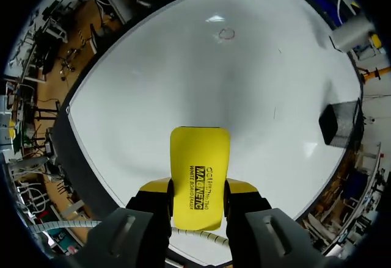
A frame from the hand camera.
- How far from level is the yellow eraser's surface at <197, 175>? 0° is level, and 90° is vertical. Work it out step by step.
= Normal (right, down, forward): x=-0.05, y=0.02, z=-1.00
Up: x=-0.05, y=0.08, z=-1.00
Result: 3°.
